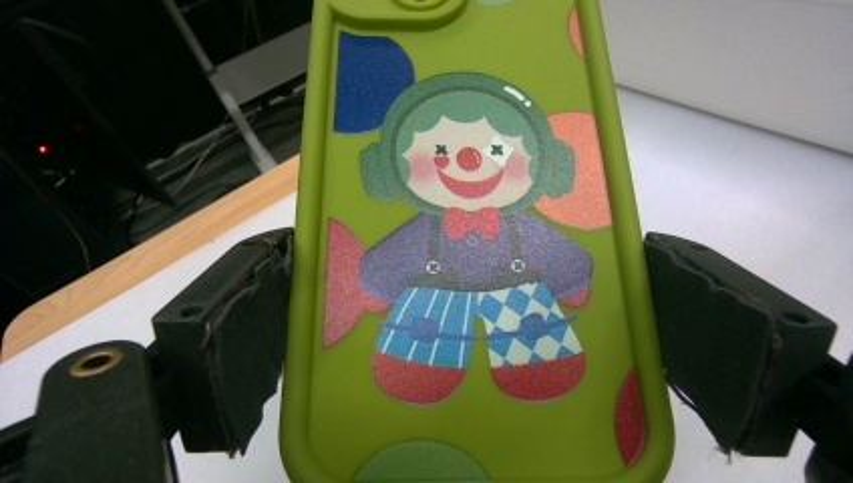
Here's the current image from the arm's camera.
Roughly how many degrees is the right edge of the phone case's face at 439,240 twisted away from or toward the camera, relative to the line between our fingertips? Away by 1 degree.
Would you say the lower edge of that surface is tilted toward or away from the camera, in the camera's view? Toward.
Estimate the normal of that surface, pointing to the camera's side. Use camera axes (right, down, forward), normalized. (0.01, -0.30, -0.95)
